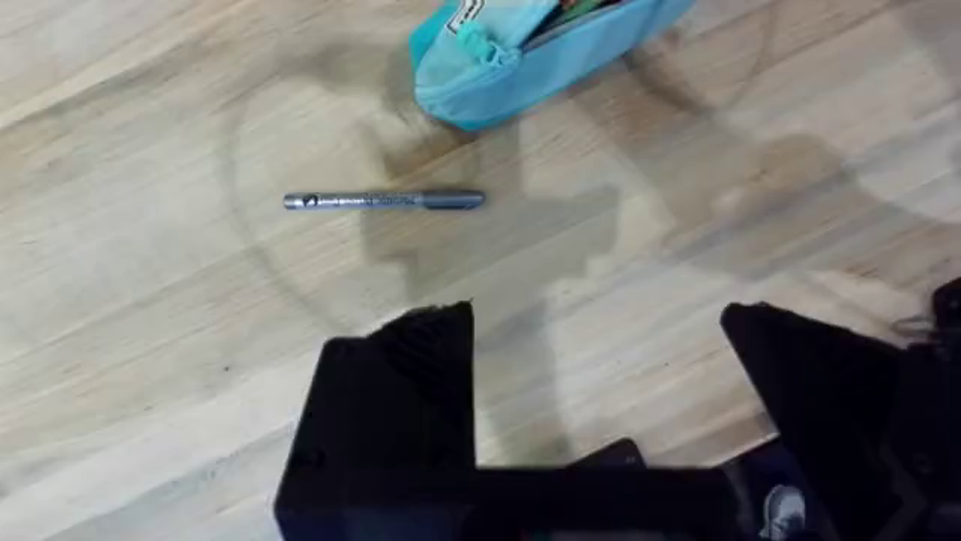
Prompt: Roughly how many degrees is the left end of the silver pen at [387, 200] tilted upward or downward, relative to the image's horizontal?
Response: 1 deg downward.

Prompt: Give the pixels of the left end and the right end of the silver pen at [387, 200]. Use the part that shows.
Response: [284, 202] and [484, 199]

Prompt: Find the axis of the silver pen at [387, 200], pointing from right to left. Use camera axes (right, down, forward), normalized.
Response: x=-1.00, y=0.02, z=-0.07

